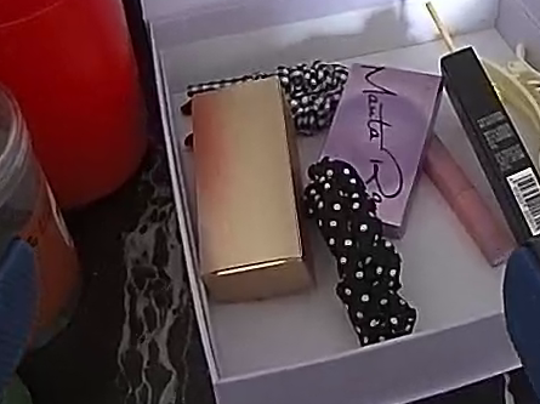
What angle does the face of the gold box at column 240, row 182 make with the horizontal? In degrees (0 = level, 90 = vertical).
13°

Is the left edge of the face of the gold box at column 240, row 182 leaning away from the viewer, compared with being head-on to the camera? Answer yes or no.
Yes

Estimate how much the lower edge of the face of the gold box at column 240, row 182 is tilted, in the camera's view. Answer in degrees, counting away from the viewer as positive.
-31

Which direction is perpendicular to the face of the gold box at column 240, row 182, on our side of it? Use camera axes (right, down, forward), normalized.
(-0.23, -0.47, -0.85)

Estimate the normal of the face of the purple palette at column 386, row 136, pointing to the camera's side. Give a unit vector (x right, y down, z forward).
(-0.15, -0.43, -0.89)

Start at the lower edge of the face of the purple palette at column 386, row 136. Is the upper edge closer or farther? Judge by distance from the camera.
Farther

